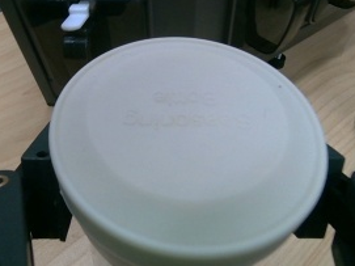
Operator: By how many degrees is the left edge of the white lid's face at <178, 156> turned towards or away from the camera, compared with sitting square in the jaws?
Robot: 0 degrees.
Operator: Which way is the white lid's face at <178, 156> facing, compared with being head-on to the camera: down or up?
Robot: Up.
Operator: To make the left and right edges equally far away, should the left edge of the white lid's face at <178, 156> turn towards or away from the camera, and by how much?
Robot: Turn it 8 degrees away from the camera.
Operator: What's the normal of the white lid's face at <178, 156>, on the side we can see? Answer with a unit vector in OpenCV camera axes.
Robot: x=0.11, y=-0.59, z=-0.80
